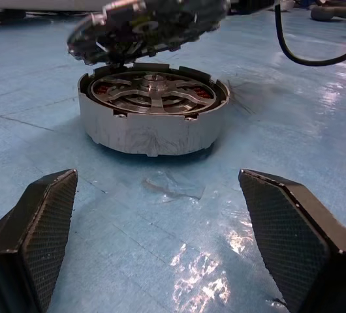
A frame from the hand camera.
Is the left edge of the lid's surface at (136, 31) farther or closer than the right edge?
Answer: closer
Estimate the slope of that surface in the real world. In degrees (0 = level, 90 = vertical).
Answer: 38°
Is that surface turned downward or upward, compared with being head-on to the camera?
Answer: down
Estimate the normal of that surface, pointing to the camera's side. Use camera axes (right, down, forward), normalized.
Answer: (0.16, 0.99, 0.01)
